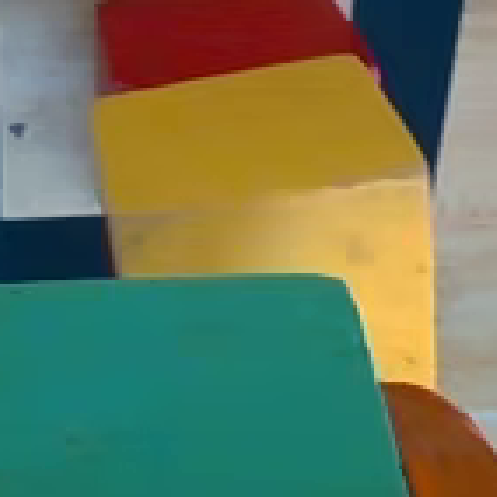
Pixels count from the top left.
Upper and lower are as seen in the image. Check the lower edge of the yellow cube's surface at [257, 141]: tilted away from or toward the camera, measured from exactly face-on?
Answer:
Toward the camera.
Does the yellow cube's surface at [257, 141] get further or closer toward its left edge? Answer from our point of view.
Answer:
Further.
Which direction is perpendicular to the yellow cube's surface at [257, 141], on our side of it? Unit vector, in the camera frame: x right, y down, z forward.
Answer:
x=-0.08, y=-0.82, z=-0.57
